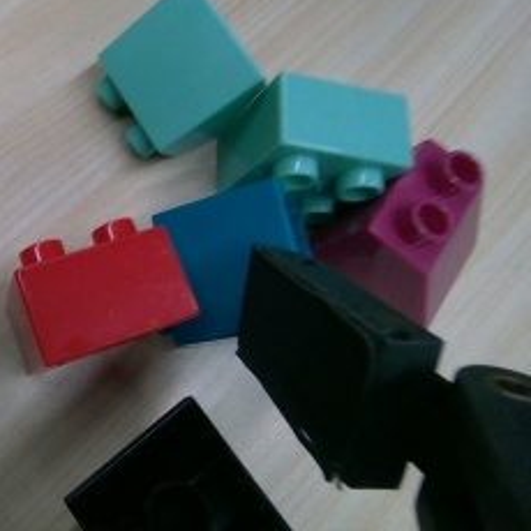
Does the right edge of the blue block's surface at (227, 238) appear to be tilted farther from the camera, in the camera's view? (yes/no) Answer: no
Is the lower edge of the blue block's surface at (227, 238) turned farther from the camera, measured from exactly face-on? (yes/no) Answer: no
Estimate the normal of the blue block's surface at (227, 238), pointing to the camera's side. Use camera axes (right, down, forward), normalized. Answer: x=-0.11, y=-0.09, z=-0.99
